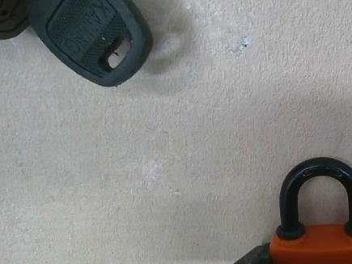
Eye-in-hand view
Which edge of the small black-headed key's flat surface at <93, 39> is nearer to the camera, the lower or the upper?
upper
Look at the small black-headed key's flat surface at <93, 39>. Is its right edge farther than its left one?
no
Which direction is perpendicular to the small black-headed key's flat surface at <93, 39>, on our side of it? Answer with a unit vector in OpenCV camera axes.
(-0.40, 0.34, -0.85)
